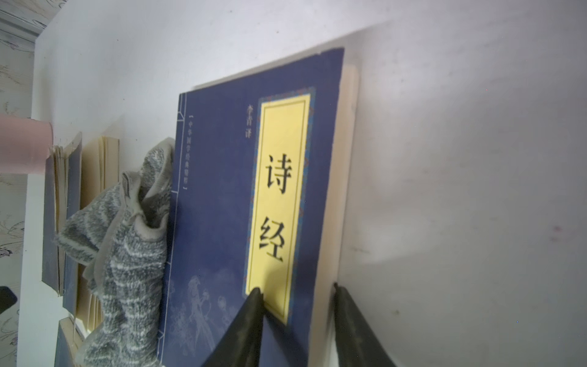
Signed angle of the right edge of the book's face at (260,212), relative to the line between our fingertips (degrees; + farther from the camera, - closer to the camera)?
-33
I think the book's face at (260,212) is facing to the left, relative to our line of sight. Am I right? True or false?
True.
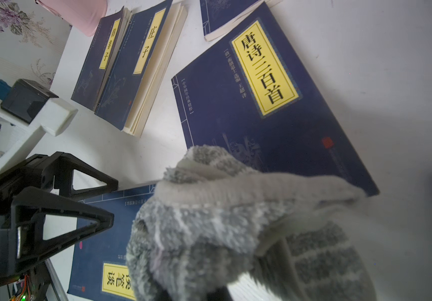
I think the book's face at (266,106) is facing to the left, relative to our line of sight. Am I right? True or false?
True.
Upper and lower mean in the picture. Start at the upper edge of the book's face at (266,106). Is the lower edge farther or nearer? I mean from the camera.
Nearer.
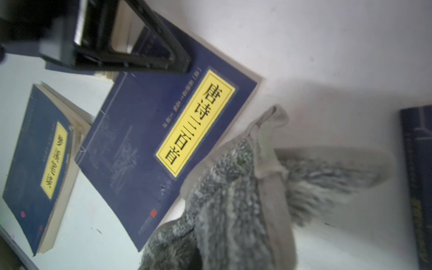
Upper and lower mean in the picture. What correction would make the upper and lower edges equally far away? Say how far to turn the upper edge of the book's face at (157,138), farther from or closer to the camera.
Turn it farther from the camera by 2 degrees.
